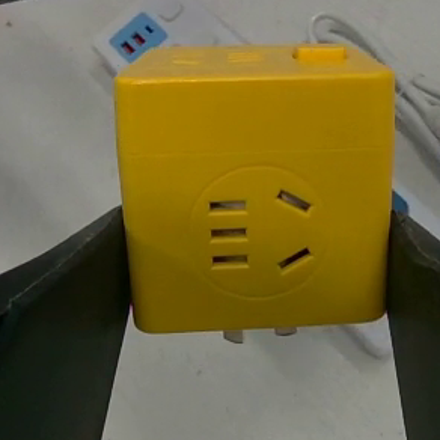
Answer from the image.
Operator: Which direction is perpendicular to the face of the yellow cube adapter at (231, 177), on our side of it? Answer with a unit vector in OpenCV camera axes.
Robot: x=-0.02, y=0.37, z=-0.93
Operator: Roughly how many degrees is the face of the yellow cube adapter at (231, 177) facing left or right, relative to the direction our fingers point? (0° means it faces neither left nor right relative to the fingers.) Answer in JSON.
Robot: {"direction": "right", "degrees": 7}
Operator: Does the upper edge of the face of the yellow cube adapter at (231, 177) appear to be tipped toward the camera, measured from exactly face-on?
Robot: Yes.
